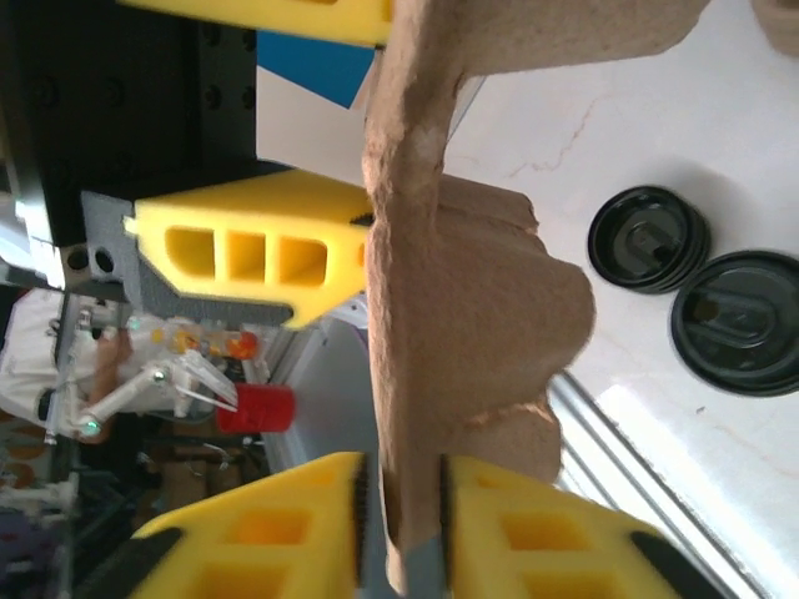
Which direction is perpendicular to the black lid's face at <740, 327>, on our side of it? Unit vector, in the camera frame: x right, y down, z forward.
[-0.78, -0.18, -0.60]
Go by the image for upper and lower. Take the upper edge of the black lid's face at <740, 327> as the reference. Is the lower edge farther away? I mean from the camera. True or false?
False
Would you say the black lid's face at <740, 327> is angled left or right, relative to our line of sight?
Left
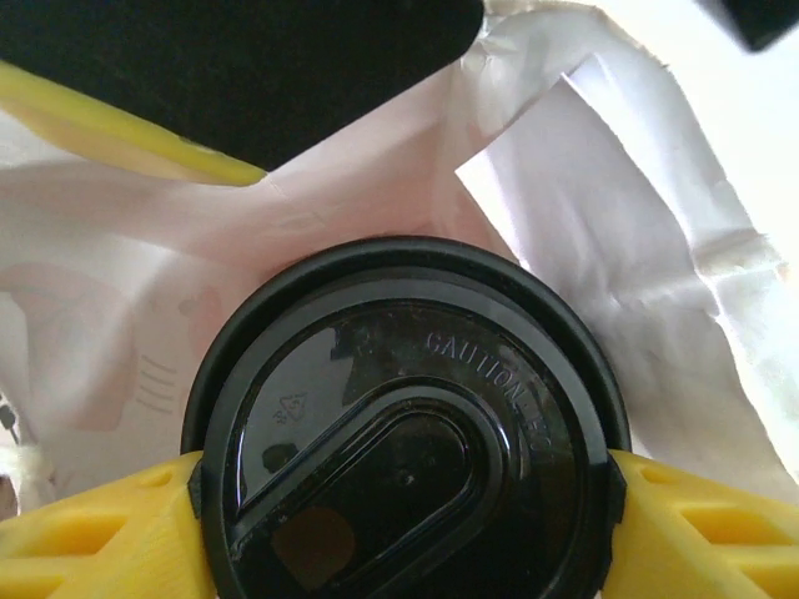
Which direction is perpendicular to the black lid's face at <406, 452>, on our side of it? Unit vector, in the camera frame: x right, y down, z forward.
[-0.01, -0.10, -1.00]
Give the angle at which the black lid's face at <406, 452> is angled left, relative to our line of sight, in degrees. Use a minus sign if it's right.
0
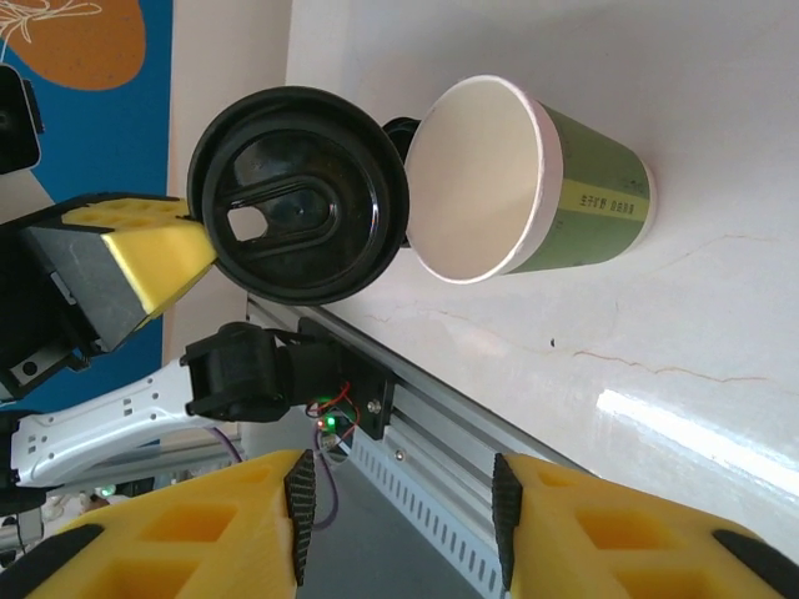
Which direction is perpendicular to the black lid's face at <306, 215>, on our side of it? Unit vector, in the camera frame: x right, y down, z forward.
[0.01, 0.24, -0.97]
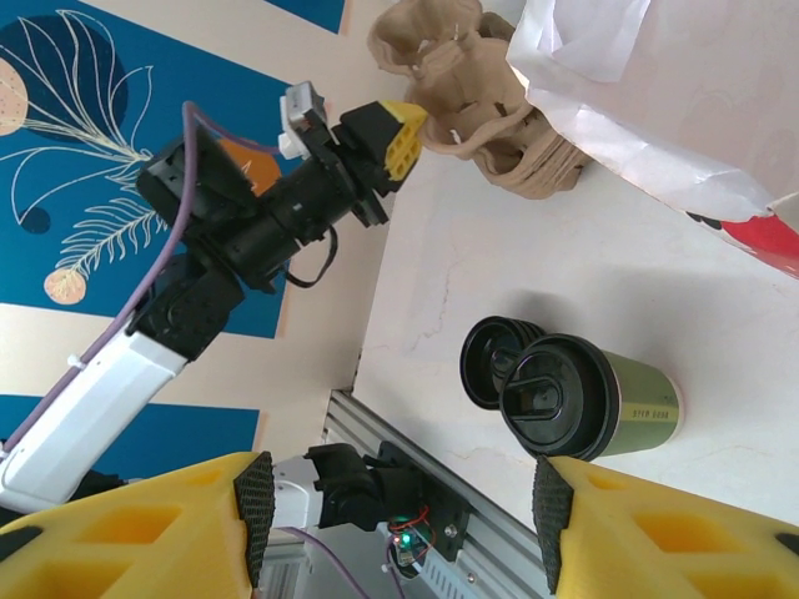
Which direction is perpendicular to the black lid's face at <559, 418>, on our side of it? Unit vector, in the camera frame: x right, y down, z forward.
[-0.86, -0.17, -0.47]
